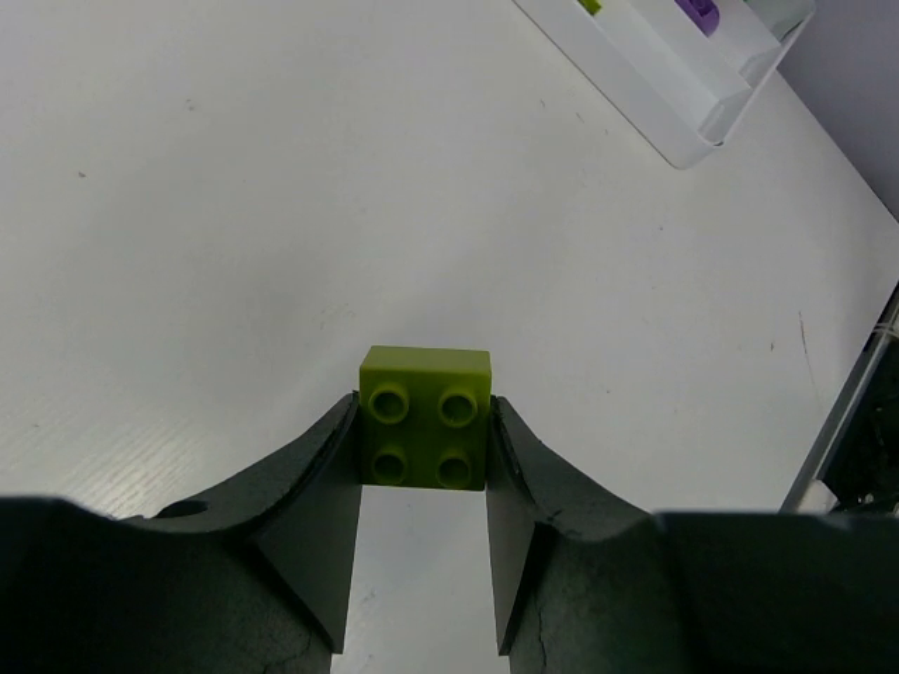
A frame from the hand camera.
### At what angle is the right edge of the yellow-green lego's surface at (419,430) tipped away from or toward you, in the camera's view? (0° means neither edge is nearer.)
toward me by 5 degrees

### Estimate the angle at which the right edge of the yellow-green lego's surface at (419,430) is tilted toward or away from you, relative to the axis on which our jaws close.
toward me by 1 degree

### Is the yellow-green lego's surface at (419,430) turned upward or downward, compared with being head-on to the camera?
downward

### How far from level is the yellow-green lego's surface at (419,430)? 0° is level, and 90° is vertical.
33 degrees

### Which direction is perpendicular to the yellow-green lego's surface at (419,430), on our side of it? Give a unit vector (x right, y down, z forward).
[-0.03, 0.22, -0.97]

